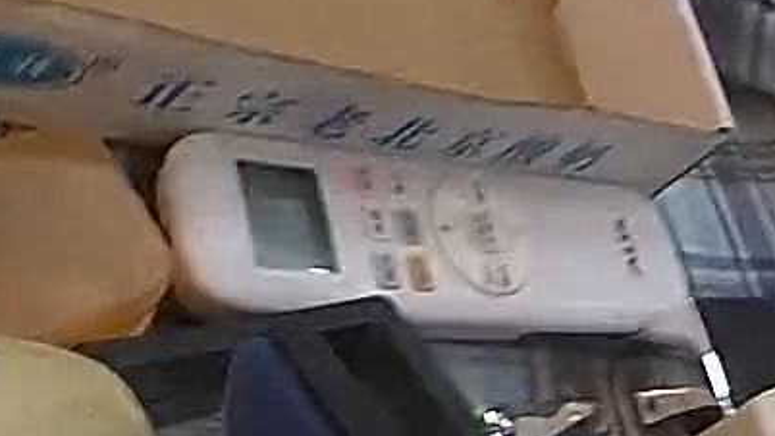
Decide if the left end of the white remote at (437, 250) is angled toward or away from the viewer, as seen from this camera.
Toward
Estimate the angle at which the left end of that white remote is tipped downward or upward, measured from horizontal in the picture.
Up by 8°
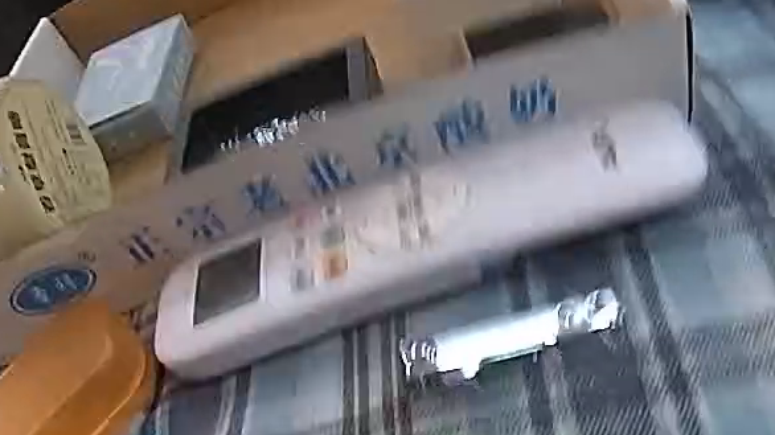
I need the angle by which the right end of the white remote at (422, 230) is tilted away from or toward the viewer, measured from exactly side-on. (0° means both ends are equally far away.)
Toward by 6°
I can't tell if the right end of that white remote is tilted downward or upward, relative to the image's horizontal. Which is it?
Up
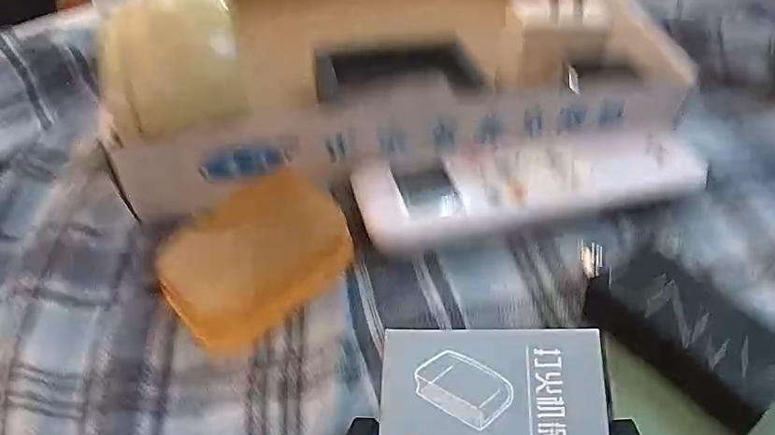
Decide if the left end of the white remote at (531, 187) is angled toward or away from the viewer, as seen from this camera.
Toward
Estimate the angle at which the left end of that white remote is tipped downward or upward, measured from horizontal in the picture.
Down by 13°
